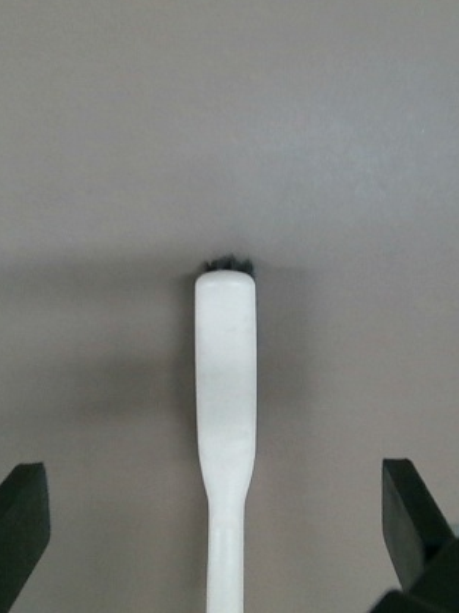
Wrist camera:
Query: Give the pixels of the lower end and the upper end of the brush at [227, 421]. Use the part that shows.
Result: [228, 612] and [227, 257]
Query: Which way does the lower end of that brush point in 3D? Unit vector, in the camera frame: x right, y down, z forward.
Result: x=0.00, y=0.99, z=0.16
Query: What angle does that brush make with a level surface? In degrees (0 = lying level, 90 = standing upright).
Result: 1°
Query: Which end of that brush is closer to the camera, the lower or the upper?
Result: the upper end
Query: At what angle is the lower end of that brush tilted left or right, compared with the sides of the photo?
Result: 0°
